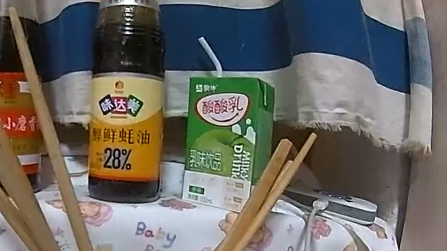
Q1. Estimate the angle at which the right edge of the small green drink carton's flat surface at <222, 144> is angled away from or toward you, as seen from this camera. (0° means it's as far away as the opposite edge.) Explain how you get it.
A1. Normal (right, down, forward): [-0.44, -0.11, -0.89]
Result: Toward by 26°.

